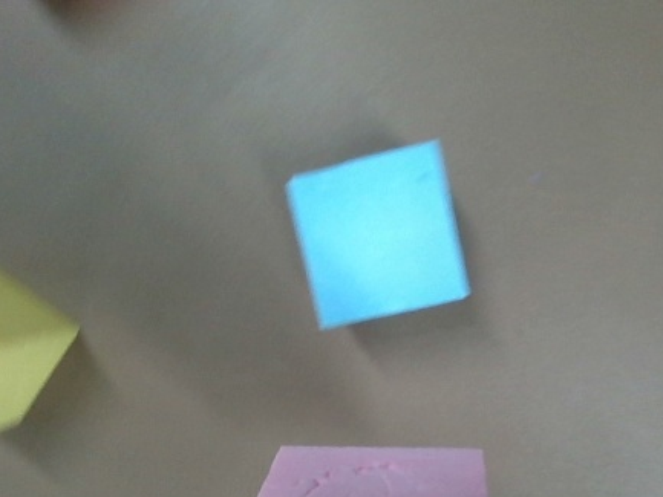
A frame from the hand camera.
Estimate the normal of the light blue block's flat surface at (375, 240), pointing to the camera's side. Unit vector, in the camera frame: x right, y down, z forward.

(-0.15, -0.03, -0.99)

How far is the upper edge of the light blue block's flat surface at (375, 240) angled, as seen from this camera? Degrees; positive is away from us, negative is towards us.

3

